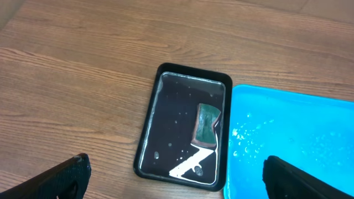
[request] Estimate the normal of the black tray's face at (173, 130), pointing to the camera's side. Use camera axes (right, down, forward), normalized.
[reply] (0.06, -0.37, -0.93)
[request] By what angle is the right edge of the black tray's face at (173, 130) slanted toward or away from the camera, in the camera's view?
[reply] 2° away from the camera
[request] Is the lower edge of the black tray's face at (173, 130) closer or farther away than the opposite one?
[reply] closer
